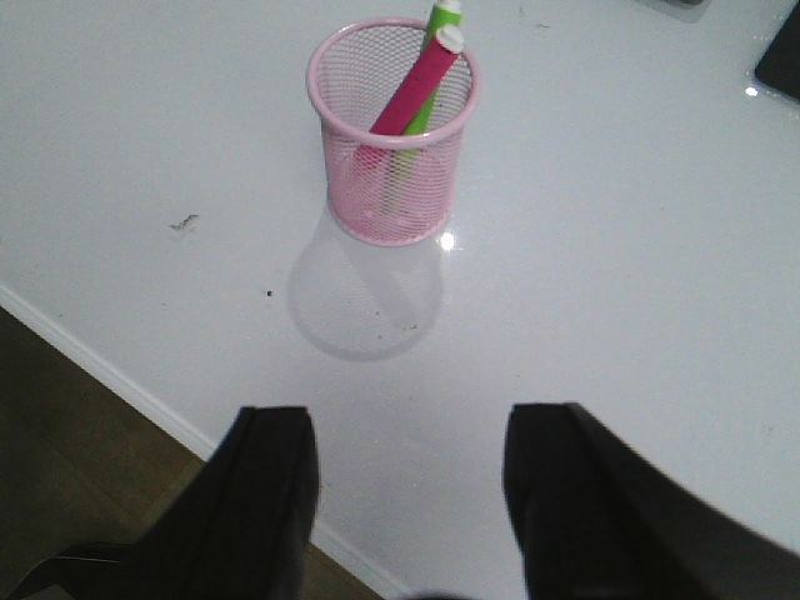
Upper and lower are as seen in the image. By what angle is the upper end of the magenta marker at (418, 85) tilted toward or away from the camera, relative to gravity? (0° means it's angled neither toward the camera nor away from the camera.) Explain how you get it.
Ends: upper (458, 27); lower (380, 139)
Axis, lower to upper (right, down, forward): (0.46, -0.43, -0.78)
Up: (0.04, -0.45, -0.89)
Result: Away by 4 degrees
